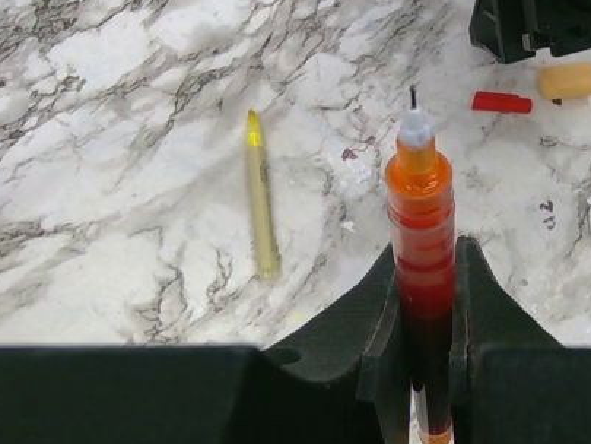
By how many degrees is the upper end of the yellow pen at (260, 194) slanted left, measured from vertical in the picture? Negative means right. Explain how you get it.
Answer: Ends: upper (251, 110); lower (269, 279)
Result: 6
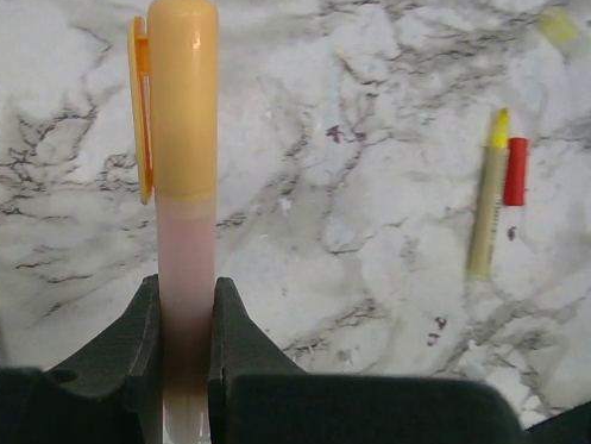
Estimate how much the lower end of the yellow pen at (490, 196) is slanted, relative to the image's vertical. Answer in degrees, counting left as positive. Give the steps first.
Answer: Ends: lower (476, 280); upper (504, 108)
Result: 9
